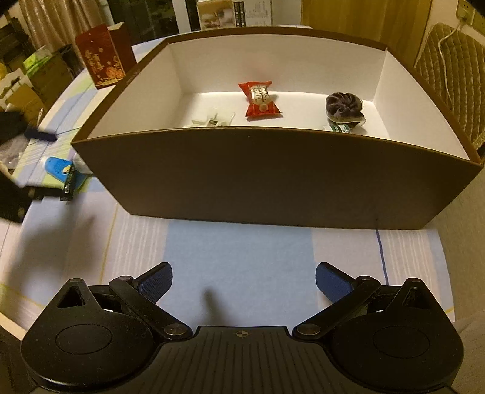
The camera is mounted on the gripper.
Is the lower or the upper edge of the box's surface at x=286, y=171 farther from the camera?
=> the lower edge
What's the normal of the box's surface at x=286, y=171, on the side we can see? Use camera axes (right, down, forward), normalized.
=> x=-0.10, y=0.83, z=-0.54
